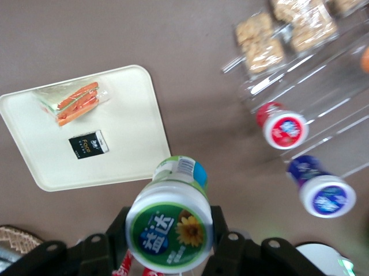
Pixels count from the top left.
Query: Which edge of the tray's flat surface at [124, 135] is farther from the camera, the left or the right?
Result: The left edge
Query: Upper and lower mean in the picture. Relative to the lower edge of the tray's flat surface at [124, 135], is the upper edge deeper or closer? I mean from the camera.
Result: Closer
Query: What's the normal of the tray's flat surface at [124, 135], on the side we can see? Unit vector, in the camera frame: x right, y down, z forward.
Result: (-0.11, 0.35, -0.93)
